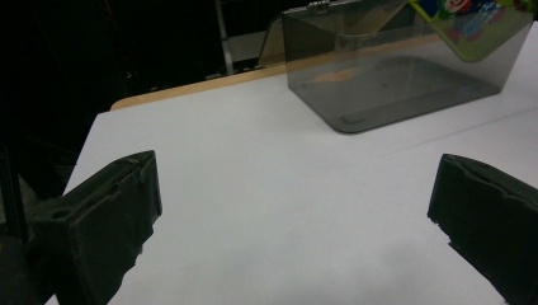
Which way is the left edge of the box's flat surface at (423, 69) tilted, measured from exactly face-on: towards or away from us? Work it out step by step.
Normal (right, down, forward): [0.31, 0.53, -0.79]
Result: towards us
